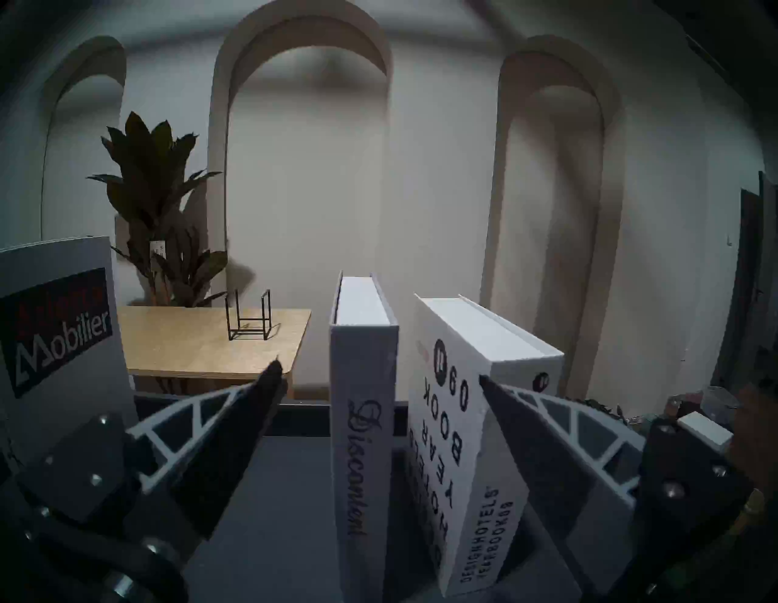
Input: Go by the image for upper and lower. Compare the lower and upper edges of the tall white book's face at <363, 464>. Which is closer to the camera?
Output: Upper.
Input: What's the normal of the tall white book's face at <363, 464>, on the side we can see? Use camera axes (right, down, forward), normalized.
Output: x=0.12, y=0.24, z=-0.96
